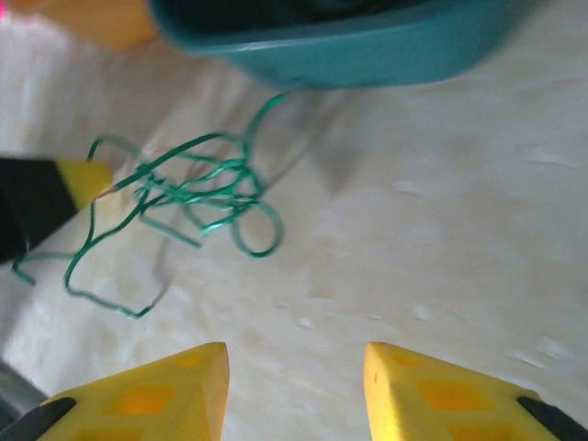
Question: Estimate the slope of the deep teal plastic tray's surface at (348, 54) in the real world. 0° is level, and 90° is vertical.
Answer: 78°.

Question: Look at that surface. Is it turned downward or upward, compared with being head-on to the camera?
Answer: Down.

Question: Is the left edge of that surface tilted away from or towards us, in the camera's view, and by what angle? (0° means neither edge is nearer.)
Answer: Away by 3°.

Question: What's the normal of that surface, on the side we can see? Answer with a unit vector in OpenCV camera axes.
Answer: [-0.03, 0.99, 0.12]

